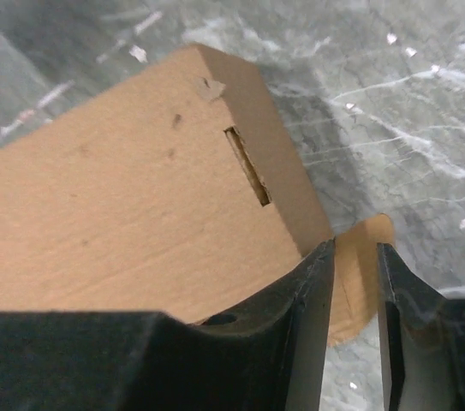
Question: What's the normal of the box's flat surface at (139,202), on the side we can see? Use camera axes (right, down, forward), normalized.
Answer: [-0.41, 0.19, -0.89]

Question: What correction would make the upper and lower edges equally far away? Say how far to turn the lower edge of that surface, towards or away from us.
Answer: turn it towards us by 13°

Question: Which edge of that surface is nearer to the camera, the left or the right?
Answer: right

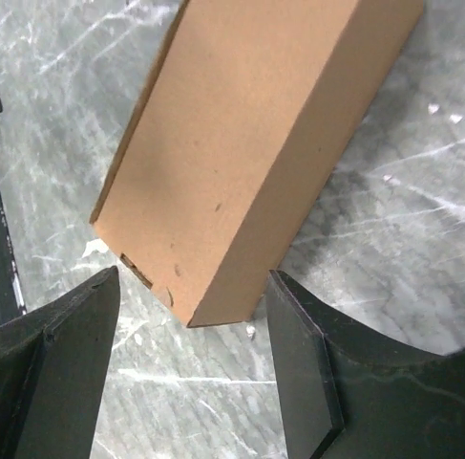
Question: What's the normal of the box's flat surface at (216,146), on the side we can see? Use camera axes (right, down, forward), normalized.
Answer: [-0.57, -0.06, -0.82]

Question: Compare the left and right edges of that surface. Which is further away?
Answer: left

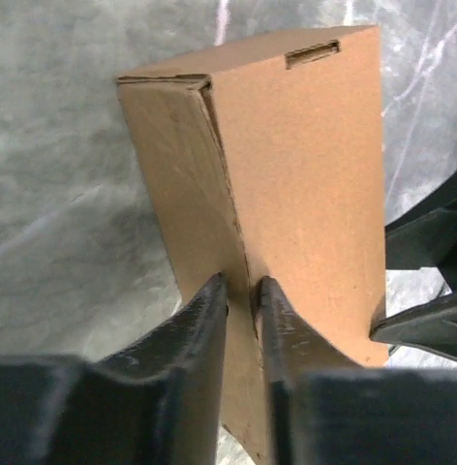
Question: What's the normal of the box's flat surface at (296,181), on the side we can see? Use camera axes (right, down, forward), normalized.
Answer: [0.65, 0.24, -0.72]

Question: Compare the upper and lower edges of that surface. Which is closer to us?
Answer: upper

